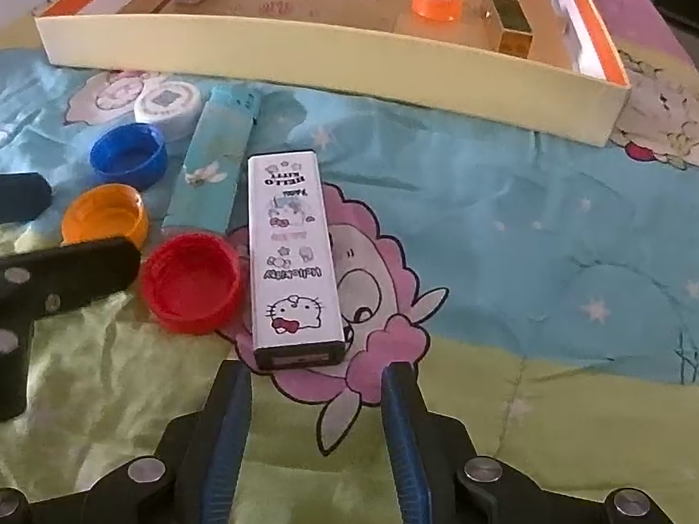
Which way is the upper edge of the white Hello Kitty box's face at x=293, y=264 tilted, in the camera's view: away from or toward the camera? away from the camera
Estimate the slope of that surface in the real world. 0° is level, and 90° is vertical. 1°
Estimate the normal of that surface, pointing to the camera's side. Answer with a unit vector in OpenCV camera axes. [0.02, -0.59, -0.81]
